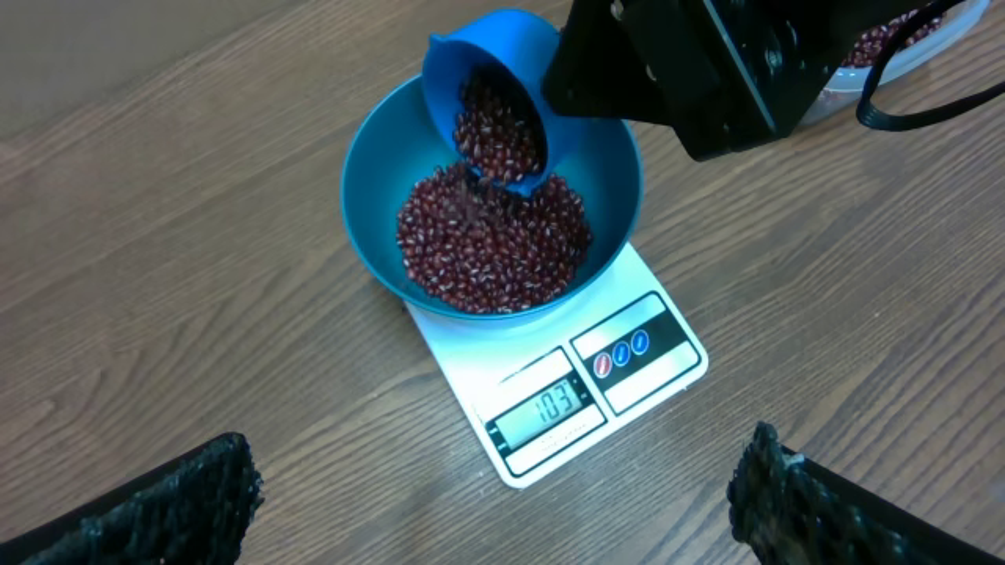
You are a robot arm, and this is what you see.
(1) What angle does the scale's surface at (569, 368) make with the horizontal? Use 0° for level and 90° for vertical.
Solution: 5°.
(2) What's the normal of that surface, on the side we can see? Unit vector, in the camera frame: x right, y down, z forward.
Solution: [-0.03, -0.28, -0.96]
